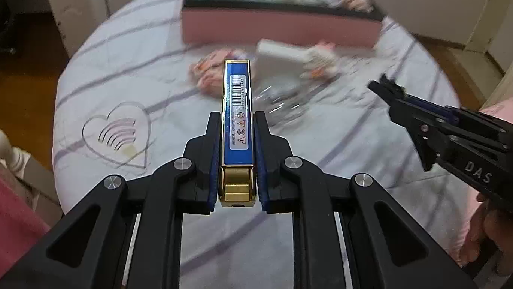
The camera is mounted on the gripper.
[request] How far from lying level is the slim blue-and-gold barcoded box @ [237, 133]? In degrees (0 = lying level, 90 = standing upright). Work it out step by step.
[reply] Ends: upper [237, 60]; lower [236, 206]
Axis, lower to upper (right, down, forward): x=-0.04, y=-0.94, z=0.35
Up: x=0.16, y=-0.48, z=-0.86
Result: 8 degrees
